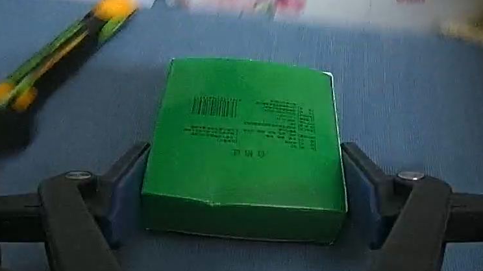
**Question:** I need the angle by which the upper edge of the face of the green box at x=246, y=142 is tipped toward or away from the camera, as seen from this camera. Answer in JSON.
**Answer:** {"direction": "away", "degrees": 34}

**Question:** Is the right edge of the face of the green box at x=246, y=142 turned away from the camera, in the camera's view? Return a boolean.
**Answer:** True

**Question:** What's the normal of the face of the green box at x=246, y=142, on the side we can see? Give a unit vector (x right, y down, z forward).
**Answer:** x=0.12, y=-0.57, z=-0.82

